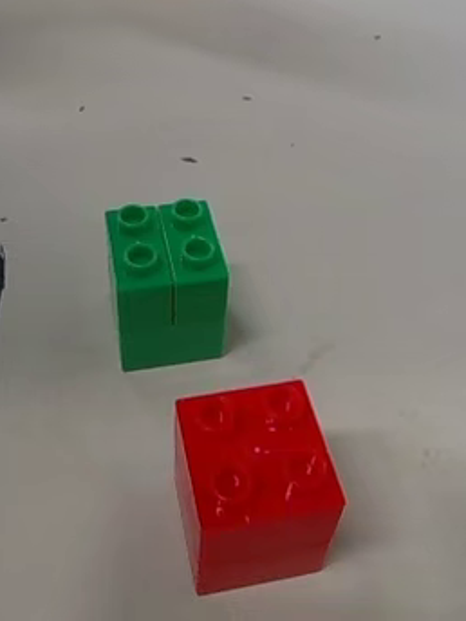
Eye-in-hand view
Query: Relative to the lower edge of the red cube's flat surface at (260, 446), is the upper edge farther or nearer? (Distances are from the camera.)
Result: farther
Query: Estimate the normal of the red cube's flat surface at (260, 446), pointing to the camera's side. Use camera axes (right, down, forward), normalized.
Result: x=0.02, y=-0.54, z=-0.84
